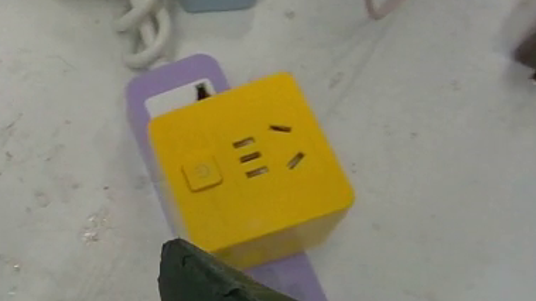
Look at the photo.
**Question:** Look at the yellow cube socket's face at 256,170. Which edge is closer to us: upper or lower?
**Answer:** Lower.

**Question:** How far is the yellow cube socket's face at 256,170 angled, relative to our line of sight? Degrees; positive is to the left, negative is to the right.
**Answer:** -6

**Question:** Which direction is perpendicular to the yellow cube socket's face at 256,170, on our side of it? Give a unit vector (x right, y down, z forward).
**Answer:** [0.11, -0.35, -0.93]

